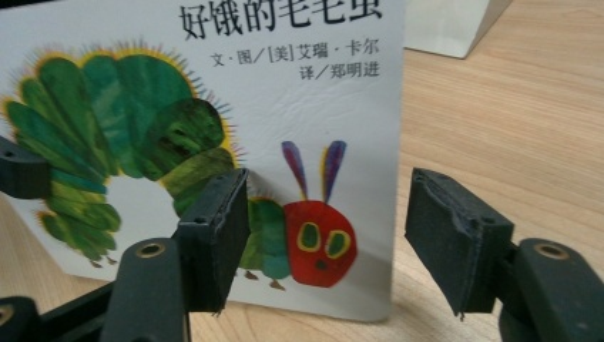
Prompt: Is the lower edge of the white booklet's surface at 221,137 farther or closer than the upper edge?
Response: farther

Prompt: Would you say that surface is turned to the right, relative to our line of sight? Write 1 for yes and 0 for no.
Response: 0

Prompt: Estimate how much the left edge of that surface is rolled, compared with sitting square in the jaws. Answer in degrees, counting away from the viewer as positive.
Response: 14

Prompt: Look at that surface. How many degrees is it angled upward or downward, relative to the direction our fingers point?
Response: down by 11 deg

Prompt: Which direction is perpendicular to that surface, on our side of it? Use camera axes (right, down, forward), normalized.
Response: [-0.24, 0.46, -0.85]

